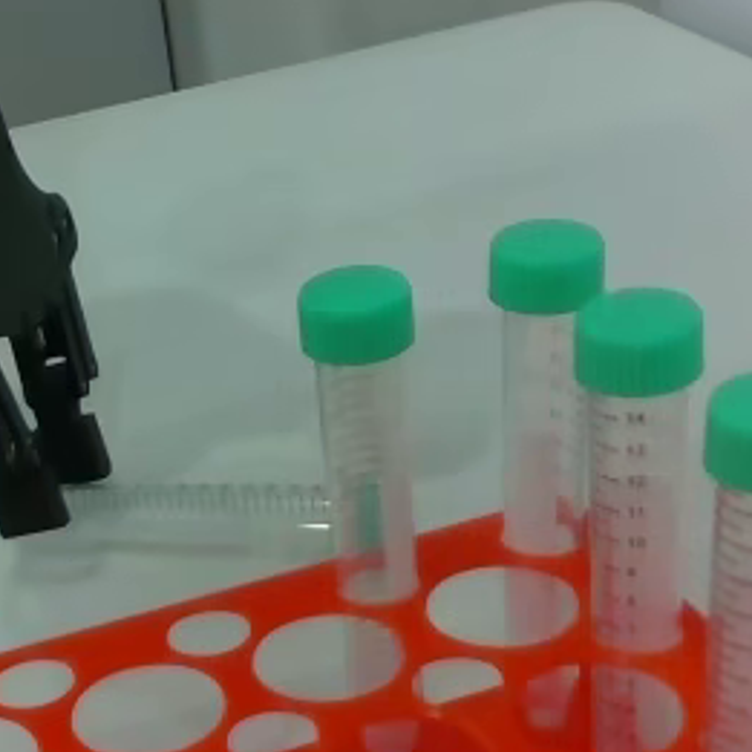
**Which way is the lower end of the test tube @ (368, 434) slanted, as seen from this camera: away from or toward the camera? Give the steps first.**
Ends: lower (382, 601); upper (355, 266)
Axis, upper to lower (right, down, forward): (0.06, 0.82, 0.56)
Result: Away from the camera.

